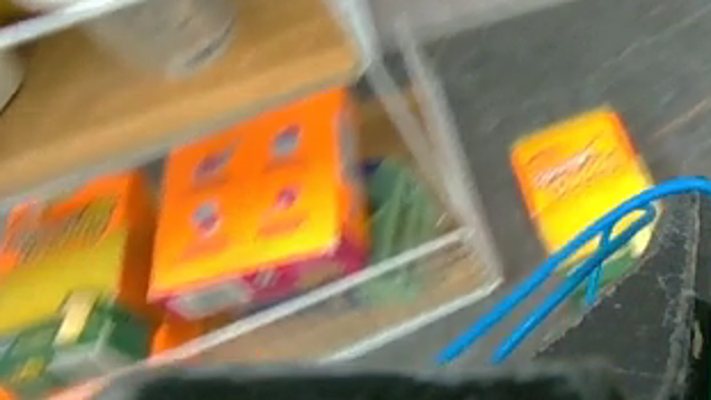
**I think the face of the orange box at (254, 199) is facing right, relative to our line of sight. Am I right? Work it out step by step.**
Normal (right, down, forward): (-0.38, -0.50, -0.78)
Result: No.

